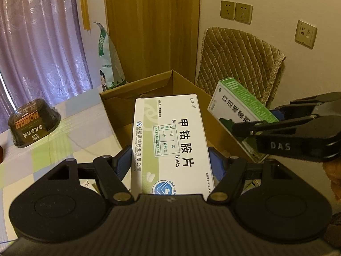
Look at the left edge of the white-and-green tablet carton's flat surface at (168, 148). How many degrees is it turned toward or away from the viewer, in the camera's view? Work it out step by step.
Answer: Normal (right, down, forward): [-0.04, -0.53, -0.85]
Result: Away from the viewer by 3 degrees.
